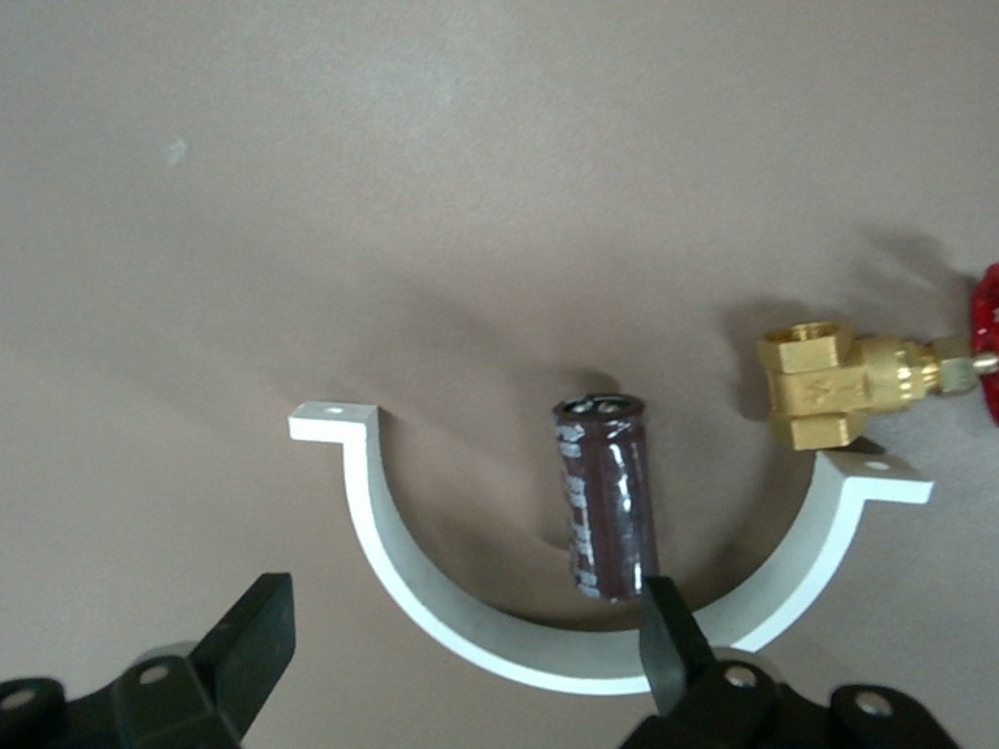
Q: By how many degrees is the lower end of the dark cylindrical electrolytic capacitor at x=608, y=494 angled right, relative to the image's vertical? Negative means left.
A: 6
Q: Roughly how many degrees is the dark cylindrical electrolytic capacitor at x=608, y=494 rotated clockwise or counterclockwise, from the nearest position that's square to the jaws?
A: 6° counterclockwise
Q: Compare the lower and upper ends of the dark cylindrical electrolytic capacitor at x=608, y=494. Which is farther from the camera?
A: lower
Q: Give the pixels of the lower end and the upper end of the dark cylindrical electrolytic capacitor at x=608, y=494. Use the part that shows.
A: x=619, y=600 and x=598, y=394
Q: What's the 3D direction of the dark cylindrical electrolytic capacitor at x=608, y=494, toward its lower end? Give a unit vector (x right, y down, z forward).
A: (0.13, 0.98, 0.17)
